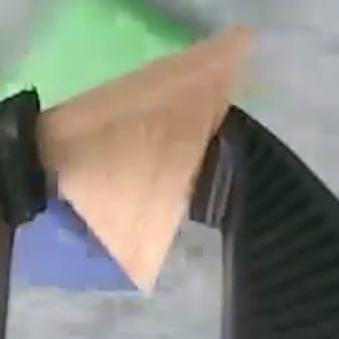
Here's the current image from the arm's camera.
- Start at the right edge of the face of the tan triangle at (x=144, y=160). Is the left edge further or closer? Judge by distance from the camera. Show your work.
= Normal (right, down, forward): [0.20, 0.56, -0.80]
Result: Closer.
